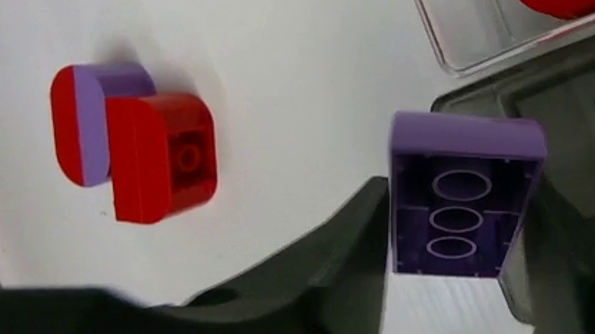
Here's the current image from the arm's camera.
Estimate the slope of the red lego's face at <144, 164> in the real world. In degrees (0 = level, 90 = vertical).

0°.

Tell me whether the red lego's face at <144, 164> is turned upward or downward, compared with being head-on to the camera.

Downward.

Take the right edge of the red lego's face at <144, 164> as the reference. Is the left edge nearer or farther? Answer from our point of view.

Farther.

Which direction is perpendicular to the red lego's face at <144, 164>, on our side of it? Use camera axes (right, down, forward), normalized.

(-0.57, 0.20, -0.80)

